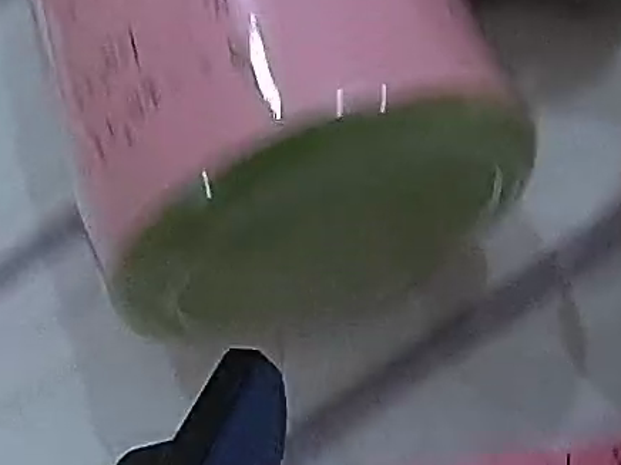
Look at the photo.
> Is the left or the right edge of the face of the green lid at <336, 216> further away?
The right edge.
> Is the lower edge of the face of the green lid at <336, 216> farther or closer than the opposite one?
Farther.
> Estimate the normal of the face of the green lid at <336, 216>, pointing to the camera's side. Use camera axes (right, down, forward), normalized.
x=0.40, y=0.81, z=-0.43
